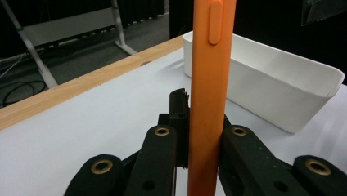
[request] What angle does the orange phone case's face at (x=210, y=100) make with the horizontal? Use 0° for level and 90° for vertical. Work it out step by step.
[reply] Normal (right, down, forward): x=-0.07, y=0.29, z=-0.95
Up: x=0.01, y=-0.74, z=-0.68
Result: 64 degrees
